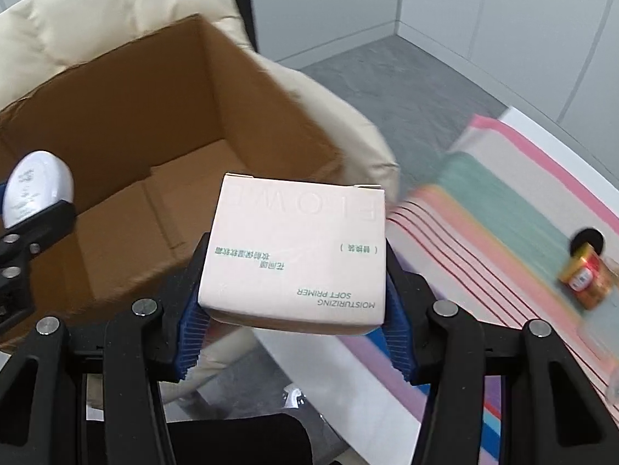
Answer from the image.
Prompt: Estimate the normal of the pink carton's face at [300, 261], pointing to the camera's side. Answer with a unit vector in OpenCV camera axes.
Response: [0.02, -0.28, -0.96]

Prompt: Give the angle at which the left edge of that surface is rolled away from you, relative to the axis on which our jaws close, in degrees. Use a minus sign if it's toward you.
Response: 2

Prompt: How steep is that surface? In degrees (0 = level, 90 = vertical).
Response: 13 deg

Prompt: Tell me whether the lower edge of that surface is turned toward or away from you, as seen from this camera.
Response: toward

